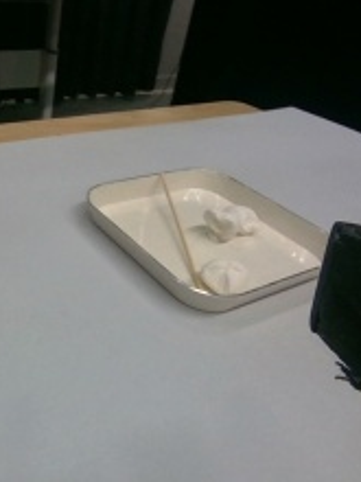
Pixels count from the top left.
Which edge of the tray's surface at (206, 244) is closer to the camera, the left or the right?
Left.

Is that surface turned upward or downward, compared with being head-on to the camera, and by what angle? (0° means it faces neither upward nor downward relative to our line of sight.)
Up by 57°.

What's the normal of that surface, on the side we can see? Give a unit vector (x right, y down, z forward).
(0.23, -0.81, -0.53)

